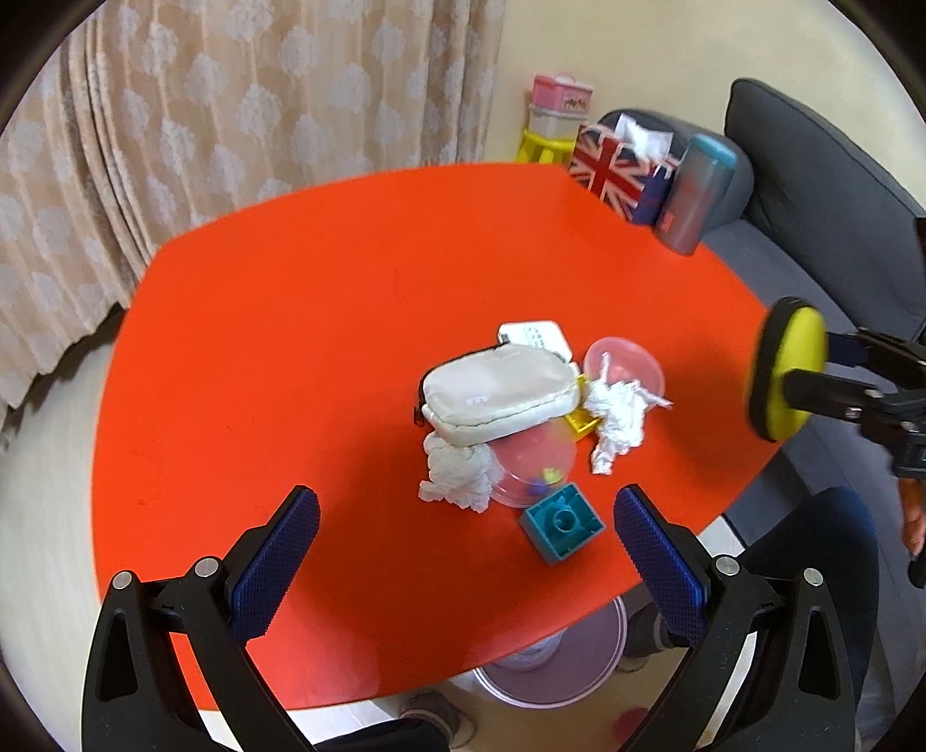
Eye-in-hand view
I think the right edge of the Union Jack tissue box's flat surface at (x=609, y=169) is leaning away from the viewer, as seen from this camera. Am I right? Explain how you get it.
Normal (right, down, forward): [-0.94, 0.24, -0.24]
Result: no
